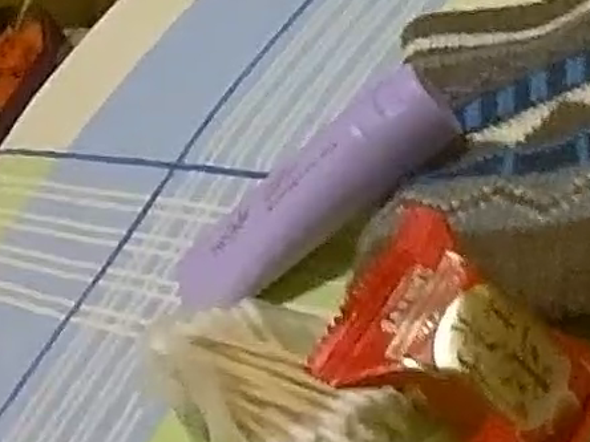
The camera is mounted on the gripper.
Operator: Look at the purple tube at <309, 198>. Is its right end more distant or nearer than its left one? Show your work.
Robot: Ends: right <433, 91>; left <187, 309>
Axis, left to right (right, down, forward): [0.72, -0.63, -0.30]
Result: nearer
